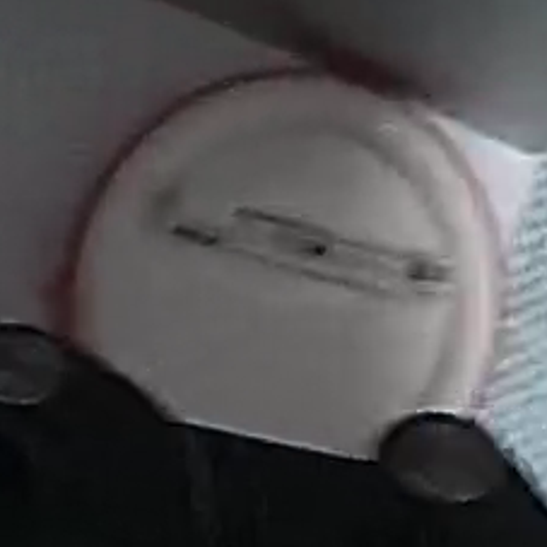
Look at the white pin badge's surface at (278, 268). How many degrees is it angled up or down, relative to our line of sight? 9° up
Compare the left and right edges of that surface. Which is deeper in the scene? right
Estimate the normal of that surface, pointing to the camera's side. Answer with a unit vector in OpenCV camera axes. [0.29, -0.14, -0.95]
